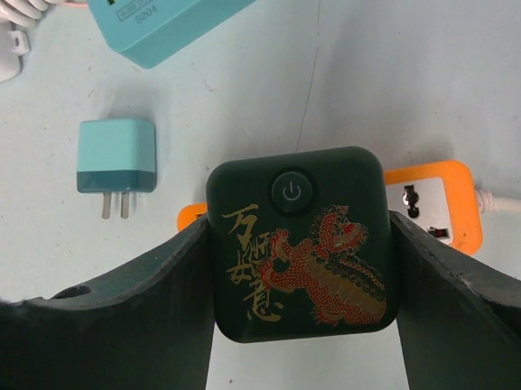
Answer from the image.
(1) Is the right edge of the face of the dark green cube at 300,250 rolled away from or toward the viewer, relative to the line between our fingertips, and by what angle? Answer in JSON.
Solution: {"direction": "toward", "degrees": 3}
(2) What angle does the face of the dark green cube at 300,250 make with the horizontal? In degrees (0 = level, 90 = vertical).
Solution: 11°
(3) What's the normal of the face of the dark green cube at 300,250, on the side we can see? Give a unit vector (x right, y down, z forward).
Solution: [-0.17, -0.16, -0.97]
